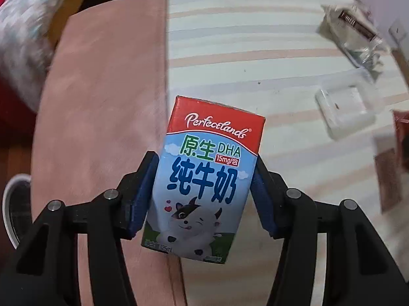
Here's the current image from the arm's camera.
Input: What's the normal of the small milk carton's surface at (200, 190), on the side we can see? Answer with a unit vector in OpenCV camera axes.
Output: [0.01, 0.02, -1.00]
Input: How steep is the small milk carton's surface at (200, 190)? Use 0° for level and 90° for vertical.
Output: 12 degrees
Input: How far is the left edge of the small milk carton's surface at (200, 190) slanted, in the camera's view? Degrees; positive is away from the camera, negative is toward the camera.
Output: 0
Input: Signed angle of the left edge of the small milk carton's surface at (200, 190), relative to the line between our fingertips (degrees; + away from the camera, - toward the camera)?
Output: 1
